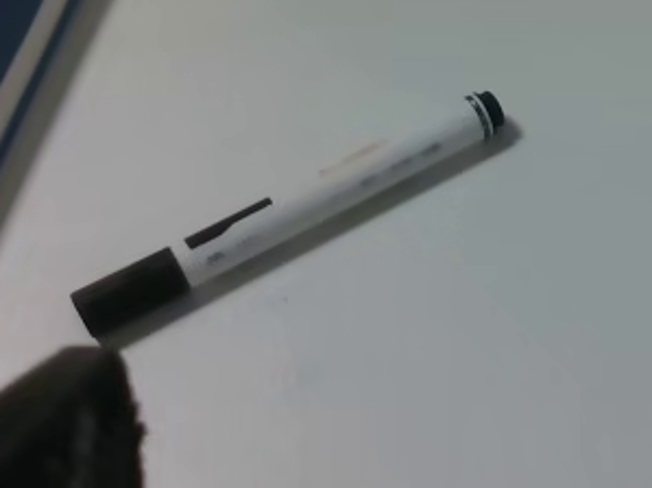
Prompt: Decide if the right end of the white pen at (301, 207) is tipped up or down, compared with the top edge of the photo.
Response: Up.

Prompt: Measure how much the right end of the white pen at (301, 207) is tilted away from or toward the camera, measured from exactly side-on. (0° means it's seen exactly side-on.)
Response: 6 deg away.

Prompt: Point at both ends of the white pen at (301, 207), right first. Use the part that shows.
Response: (502, 109) and (80, 315)

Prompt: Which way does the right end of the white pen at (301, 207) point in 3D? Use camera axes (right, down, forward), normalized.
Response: (0.89, -0.45, 0.10)

